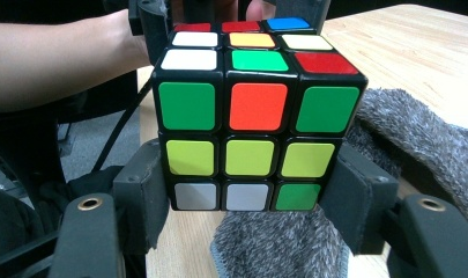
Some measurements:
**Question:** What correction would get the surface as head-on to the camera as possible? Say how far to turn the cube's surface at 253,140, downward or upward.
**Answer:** turn it 37 degrees upward

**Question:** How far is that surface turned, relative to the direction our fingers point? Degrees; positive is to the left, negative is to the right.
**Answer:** 0

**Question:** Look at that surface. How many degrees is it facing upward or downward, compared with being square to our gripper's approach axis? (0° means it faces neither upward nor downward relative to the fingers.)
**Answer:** 18 degrees downward

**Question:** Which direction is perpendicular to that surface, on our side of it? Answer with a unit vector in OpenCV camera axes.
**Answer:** x=0.04, y=0.59, z=-0.81

